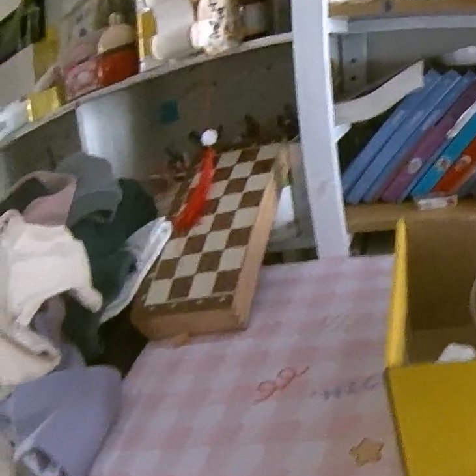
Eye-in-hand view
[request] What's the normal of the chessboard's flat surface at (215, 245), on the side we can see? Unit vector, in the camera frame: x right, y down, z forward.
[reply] (-0.37, -0.66, -0.65)
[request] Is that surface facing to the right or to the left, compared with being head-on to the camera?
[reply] Left.
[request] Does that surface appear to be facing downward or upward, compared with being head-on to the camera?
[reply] Up.
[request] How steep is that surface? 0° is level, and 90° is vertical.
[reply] 25 degrees.
